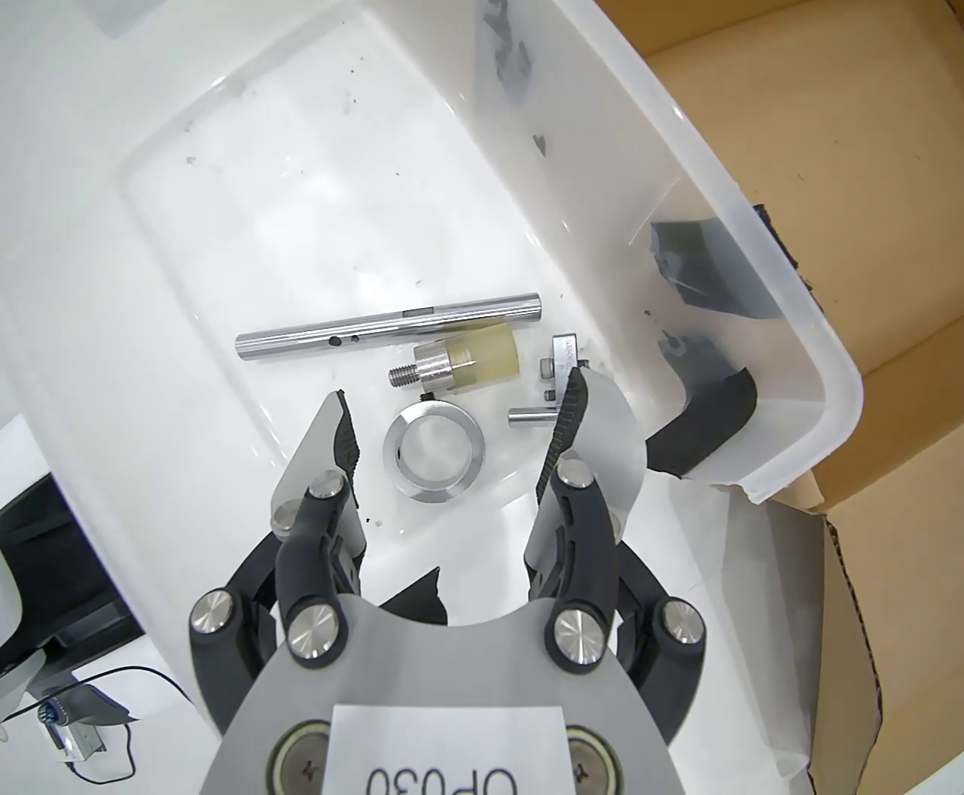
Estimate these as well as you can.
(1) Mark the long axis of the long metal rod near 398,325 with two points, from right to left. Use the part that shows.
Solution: 541,304 and 236,350
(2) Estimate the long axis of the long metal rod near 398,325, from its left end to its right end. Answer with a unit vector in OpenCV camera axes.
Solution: [0.99, -0.13, -0.03]
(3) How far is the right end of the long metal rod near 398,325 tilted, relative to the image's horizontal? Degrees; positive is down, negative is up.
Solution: -8
